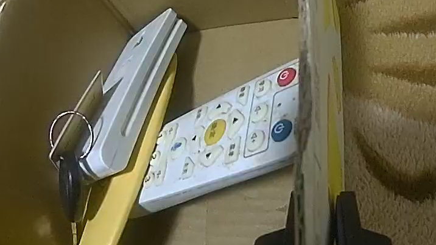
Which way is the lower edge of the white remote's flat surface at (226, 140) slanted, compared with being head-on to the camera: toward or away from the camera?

Toward the camera

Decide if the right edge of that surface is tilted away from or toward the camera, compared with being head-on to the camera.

Toward the camera

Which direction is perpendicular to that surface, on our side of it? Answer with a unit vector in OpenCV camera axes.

[-0.69, -0.48, -0.54]

